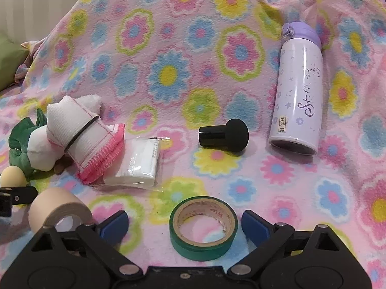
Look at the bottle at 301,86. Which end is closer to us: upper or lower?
the lower end
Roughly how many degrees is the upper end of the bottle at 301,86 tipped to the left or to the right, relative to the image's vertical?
3° to the right
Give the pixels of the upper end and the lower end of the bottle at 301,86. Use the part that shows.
300,21 and 293,152
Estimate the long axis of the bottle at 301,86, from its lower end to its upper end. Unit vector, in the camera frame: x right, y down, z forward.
(0.26, -0.96, 0.12)
